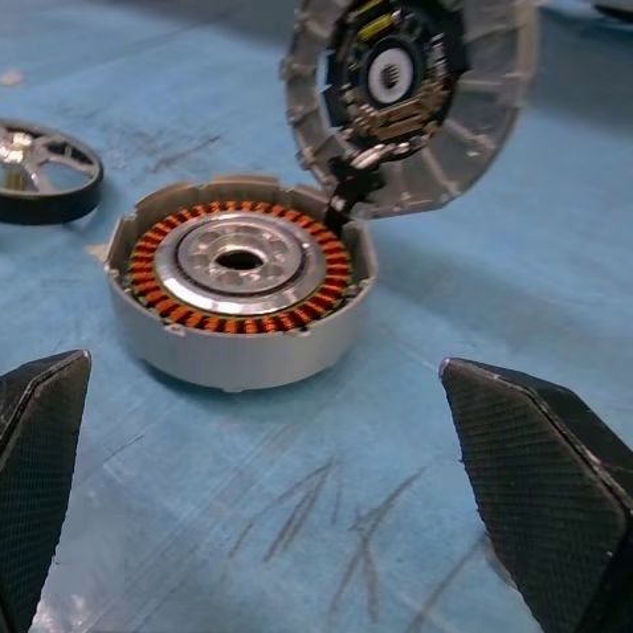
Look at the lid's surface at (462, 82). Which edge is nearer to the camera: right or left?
Right.
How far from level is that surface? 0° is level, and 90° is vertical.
80 degrees.
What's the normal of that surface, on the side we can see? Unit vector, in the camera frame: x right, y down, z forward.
[-0.71, 0.26, -0.65]
